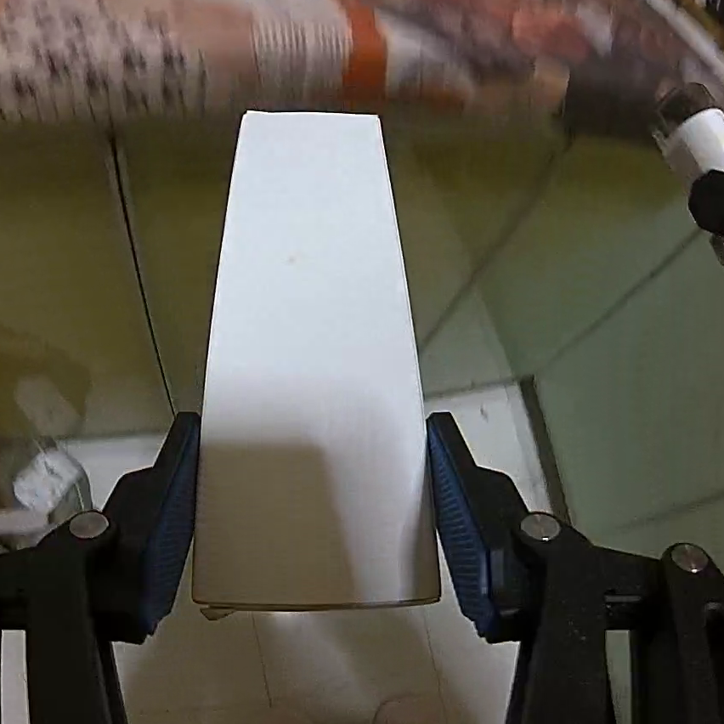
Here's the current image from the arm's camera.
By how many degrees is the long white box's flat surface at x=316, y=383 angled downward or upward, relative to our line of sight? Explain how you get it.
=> Normal (right, down, forward): (0.10, -0.50, -0.86)
Result: upward by 27°
